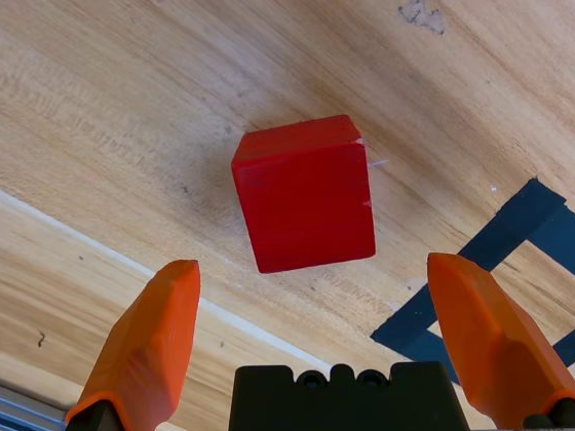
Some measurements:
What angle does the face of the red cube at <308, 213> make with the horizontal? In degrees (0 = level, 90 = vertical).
1°.
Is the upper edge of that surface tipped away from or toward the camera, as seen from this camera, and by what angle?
25° toward the camera.
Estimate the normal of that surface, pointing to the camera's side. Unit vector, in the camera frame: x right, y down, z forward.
x=0.01, y=0.43, z=-0.90
